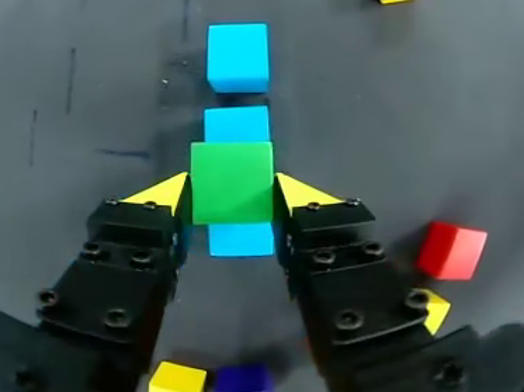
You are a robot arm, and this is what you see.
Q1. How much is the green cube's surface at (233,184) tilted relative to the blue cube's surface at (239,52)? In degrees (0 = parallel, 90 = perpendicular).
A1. 5°

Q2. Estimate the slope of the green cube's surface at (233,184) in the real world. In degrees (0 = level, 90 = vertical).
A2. 5°

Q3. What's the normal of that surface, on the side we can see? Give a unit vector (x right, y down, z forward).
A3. [0.03, 0.03, -1.00]

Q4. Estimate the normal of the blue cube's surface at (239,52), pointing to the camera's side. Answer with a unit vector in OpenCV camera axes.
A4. [0.04, 0.12, -0.99]

